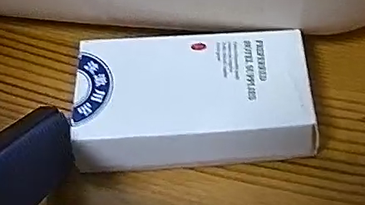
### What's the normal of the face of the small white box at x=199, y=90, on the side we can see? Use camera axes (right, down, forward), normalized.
x=-0.12, y=-0.51, z=-0.85

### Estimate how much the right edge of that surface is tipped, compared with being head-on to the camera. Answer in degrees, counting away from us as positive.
-6

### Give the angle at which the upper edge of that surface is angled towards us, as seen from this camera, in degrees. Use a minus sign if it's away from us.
-32

